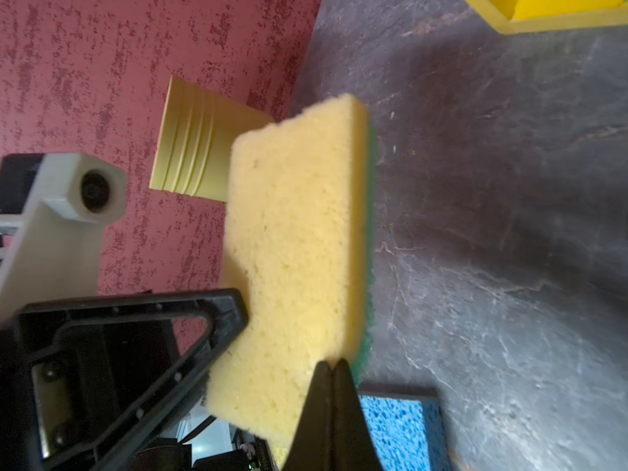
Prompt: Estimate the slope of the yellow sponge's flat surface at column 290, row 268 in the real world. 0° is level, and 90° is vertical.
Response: 20°.

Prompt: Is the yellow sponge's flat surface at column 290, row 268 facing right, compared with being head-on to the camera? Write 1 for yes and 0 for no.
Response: 0

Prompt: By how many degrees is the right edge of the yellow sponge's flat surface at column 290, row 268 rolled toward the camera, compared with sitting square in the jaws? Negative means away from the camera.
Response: 37

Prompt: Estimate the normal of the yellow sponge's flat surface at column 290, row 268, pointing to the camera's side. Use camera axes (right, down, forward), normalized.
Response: (-0.63, -0.14, -0.77)

